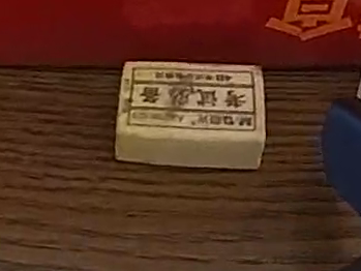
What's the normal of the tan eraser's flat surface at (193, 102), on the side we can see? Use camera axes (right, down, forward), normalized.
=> [0.05, -0.57, -0.82]
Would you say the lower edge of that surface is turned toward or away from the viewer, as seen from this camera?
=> Toward.
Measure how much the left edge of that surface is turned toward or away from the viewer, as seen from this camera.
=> 5 degrees toward.
